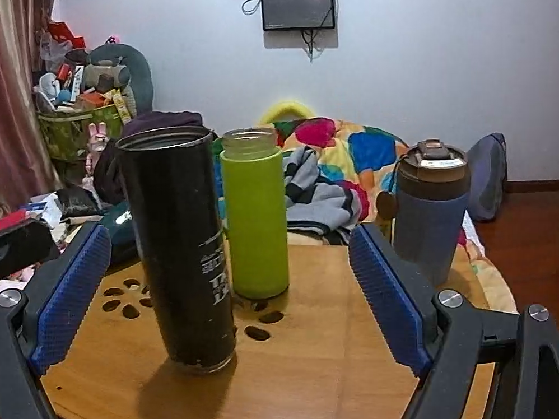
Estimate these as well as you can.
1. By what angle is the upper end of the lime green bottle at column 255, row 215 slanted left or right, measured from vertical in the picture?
5 degrees left
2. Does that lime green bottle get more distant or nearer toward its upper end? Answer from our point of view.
Nearer
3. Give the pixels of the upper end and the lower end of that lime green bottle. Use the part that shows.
column 247, row 128 and column 262, row 301
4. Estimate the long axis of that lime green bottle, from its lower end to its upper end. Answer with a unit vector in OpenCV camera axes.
[-0.06, -0.91, -0.41]
